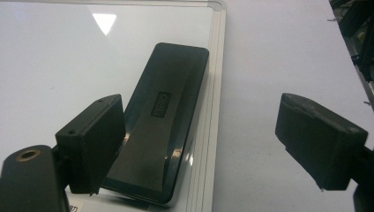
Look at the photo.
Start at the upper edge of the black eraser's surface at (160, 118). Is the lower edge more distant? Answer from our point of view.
No

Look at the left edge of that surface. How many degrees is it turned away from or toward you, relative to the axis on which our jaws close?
3 deg away from me

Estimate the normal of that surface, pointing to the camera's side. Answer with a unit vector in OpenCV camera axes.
(-0.05, -0.50, -0.87)

